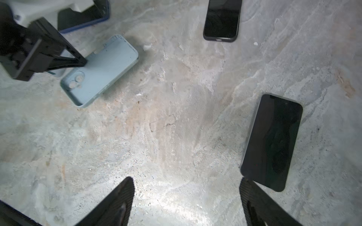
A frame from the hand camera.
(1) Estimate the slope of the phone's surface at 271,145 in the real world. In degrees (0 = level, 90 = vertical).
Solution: 2 degrees.
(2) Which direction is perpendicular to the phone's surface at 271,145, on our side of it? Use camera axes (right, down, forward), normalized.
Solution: (-0.20, -0.21, -0.96)
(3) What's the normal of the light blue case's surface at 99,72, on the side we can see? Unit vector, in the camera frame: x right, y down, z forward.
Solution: (-0.04, -0.20, -0.98)
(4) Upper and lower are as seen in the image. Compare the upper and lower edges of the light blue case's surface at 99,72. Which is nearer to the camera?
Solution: Lower.
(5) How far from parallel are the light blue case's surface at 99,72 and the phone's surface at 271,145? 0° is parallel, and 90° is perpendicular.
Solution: 9 degrees.
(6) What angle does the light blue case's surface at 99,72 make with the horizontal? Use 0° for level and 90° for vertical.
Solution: 7 degrees.
